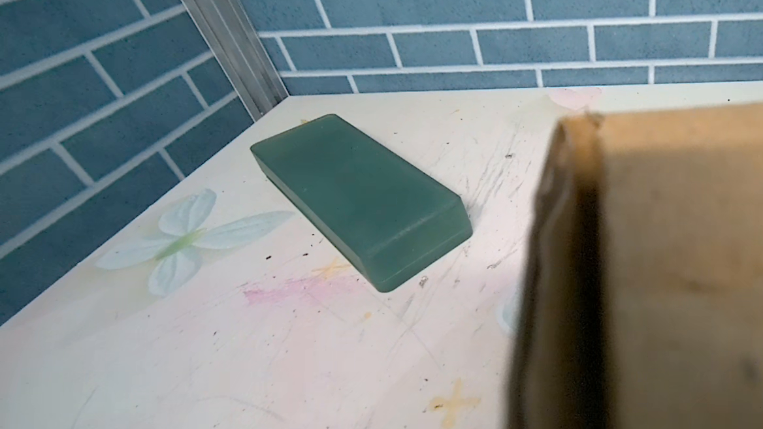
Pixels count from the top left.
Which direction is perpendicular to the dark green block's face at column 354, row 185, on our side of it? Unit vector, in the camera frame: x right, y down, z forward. x=-0.36, y=-0.77, z=-0.53
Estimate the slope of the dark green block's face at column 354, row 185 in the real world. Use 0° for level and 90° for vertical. 0°
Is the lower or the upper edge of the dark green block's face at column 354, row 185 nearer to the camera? lower
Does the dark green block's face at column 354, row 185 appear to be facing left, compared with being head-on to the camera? yep
